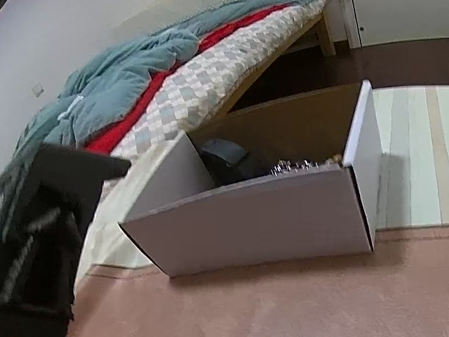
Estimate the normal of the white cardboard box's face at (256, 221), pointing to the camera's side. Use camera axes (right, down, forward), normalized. x=-0.33, y=0.60, z=-0.73
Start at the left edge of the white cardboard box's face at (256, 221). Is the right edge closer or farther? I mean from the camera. closer
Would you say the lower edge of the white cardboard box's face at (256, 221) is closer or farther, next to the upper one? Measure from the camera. farther
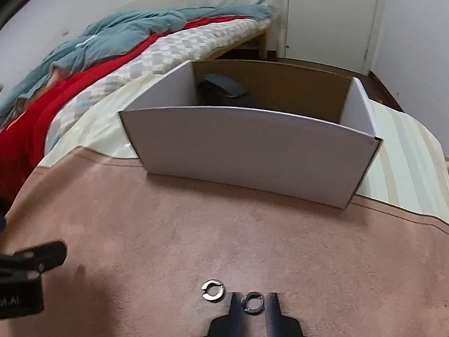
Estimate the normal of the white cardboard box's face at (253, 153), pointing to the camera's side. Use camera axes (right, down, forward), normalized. x=-0.31, y=0.68, z=-0.67
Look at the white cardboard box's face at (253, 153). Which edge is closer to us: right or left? the right edge
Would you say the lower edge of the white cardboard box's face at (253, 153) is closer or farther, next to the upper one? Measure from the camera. farther
